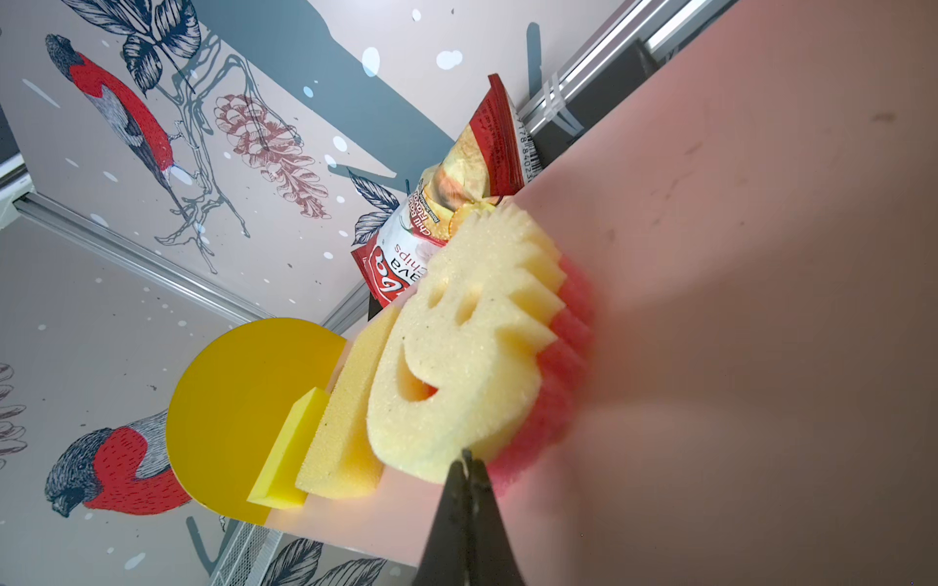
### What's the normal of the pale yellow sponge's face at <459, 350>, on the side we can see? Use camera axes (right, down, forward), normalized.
(-0.73, -0.52, -0.45)

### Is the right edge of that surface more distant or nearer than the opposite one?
Nearer

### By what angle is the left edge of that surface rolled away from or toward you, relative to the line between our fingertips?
47° away from me

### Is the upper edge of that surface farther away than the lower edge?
Yes

